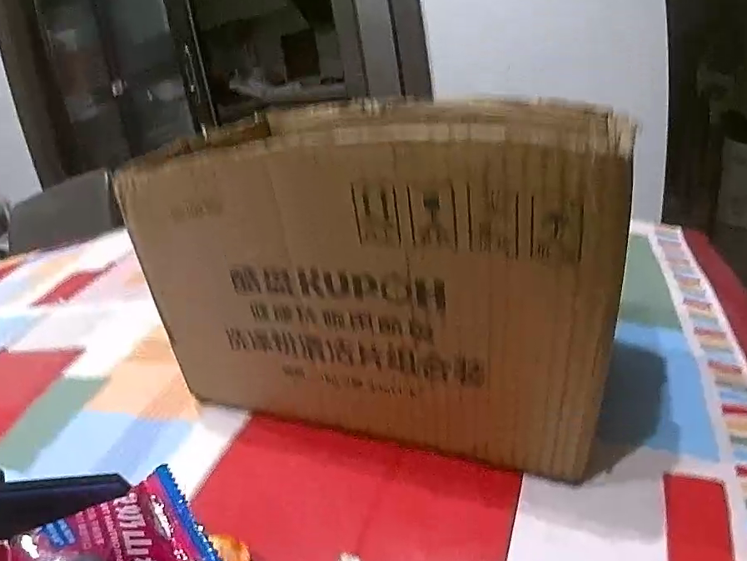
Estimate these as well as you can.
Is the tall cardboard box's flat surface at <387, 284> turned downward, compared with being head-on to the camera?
Yes
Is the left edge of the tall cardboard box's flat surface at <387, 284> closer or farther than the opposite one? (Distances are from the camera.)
Farther
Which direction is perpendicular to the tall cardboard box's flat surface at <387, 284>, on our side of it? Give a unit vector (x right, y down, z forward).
(-0.41, 0.44, -0.80)
